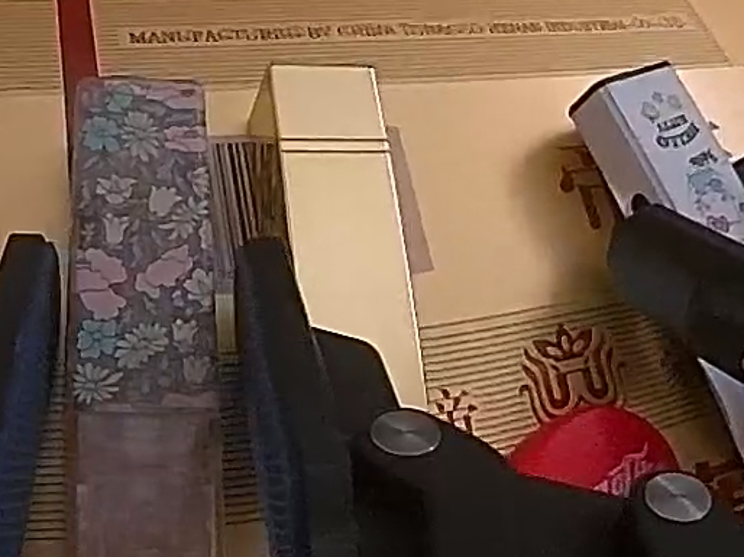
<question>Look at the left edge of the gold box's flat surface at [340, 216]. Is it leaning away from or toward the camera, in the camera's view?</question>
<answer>Toward</answer>
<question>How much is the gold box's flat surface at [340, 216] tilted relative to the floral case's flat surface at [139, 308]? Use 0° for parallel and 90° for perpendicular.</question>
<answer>1°</answer>
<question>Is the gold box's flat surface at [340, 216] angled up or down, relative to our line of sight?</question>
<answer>Up</answer>
